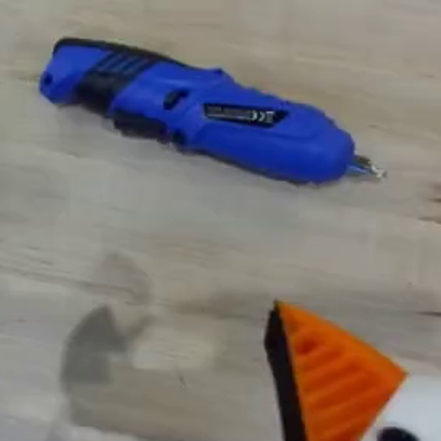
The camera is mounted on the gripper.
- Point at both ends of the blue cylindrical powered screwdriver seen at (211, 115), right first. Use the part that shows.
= (382, 176) and (46, 56)
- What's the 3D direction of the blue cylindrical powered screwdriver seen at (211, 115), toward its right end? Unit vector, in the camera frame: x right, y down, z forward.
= (0.93, 0.37, -0.01)
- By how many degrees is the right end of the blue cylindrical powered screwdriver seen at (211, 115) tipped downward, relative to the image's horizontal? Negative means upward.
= 20
